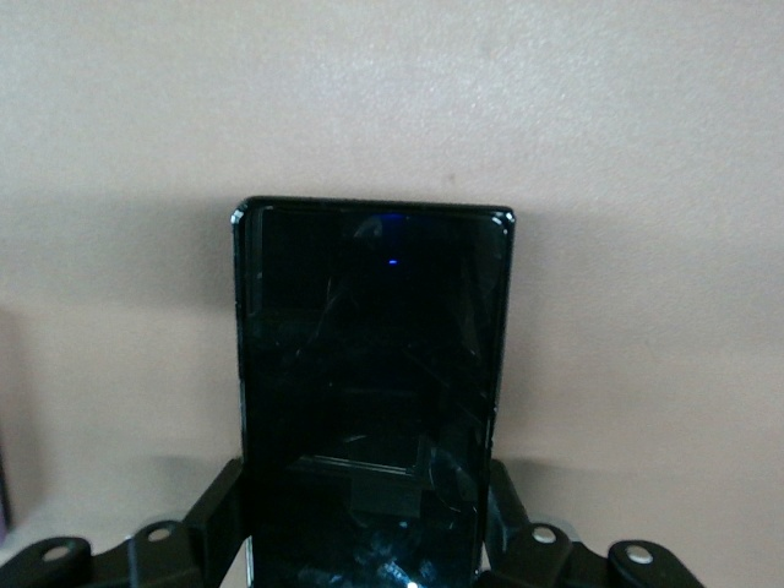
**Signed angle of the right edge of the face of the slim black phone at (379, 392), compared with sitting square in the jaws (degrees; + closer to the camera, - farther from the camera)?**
3

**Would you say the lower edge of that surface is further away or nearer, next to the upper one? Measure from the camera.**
further away

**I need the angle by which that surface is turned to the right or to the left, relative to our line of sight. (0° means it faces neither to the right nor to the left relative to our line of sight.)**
6° left

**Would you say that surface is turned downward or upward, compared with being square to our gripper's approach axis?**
down

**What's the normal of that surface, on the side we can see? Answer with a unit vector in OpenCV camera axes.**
x=-0.07, y=0.23, z=-0.97

